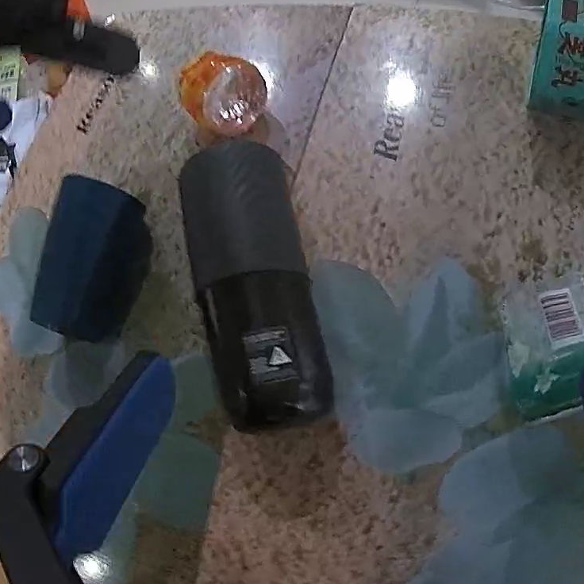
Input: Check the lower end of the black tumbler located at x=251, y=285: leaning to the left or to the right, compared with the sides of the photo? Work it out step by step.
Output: Ends: lower x=281, y=428; upper x=230, y=141
Result: To the right.
